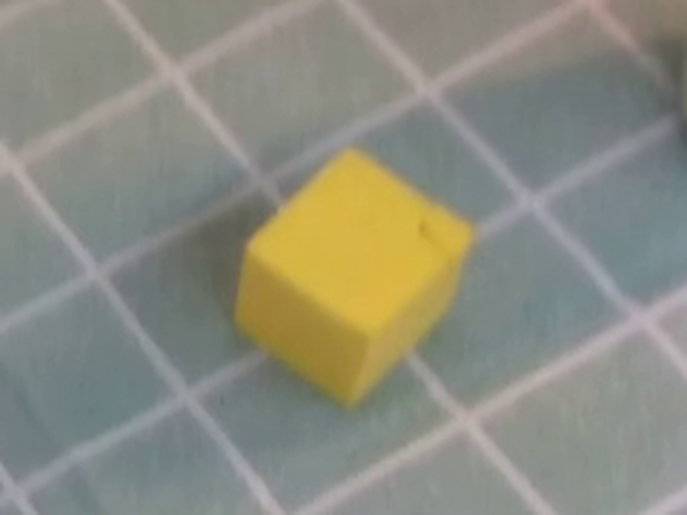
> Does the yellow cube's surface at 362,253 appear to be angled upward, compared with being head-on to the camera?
Yes
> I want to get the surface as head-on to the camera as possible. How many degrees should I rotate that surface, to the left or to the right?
Turn it 7 degrees to the left
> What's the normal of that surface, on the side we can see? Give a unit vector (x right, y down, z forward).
(0.09, -0.52, -0.85)
